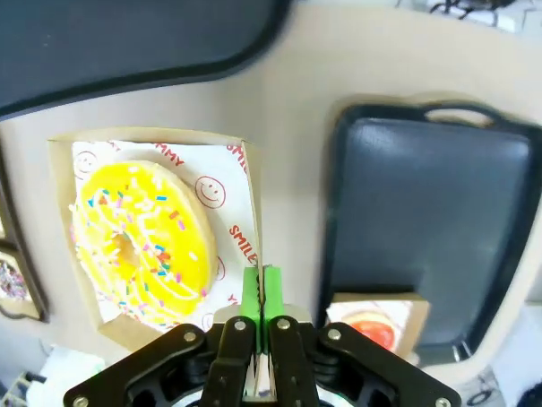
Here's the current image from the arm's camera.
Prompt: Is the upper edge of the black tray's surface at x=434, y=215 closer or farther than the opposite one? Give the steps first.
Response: Normal (right, down, forward): x=-0.08, y=0.41, z=-0.91
Result: closer

